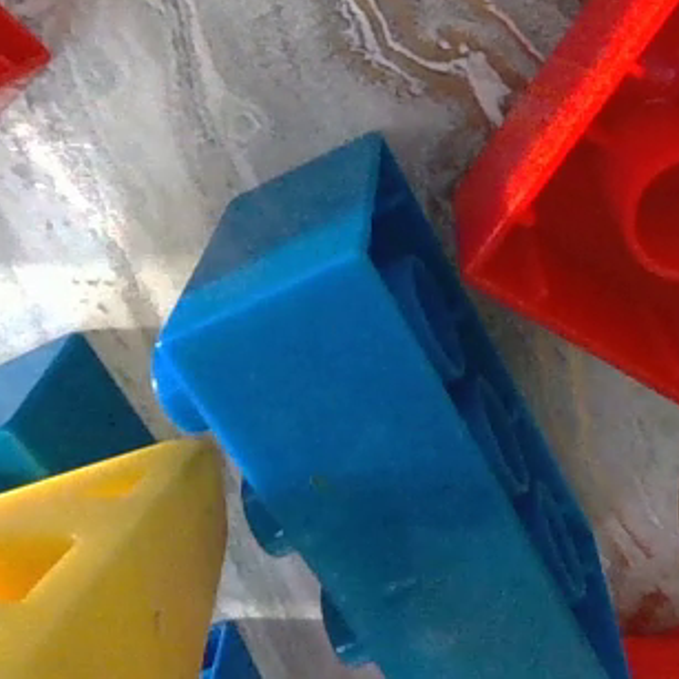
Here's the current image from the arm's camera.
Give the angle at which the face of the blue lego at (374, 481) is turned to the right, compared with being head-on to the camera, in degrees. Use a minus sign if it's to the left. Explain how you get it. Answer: Normal (right, down, forward): x=-0.05, y=0.47, z=-0.88
Result: -1
